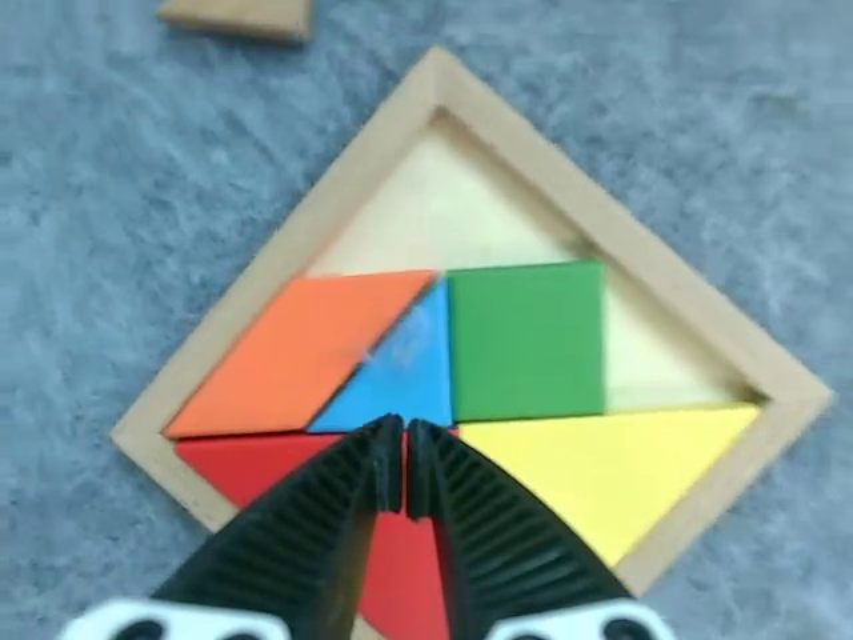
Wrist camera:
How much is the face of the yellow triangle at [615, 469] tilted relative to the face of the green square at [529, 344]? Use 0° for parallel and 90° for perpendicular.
2 deg.
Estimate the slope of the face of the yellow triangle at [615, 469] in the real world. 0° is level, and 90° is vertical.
1 deg.
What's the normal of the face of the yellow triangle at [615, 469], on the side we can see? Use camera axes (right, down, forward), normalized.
(-0.07, 0.06, -1.00)
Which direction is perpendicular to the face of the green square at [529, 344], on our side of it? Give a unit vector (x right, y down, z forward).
(-0.10, 0.04, -0.99)
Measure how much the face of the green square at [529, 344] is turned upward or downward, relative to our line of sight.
5 deg downward.
